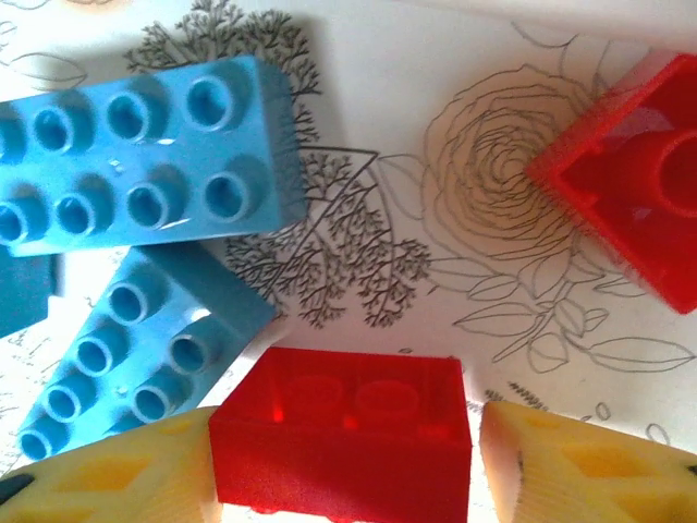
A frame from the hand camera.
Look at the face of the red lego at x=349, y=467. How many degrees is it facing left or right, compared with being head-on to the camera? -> left by 13 deg
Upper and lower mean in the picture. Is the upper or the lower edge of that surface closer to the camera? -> upper
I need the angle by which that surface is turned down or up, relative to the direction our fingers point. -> up by 13 deg
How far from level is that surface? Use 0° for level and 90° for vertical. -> 2 deg
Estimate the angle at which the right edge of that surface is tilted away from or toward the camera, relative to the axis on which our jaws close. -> toward by 10 deg
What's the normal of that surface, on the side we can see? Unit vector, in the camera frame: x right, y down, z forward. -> x=-0.18, y=0.20, z=-0.96
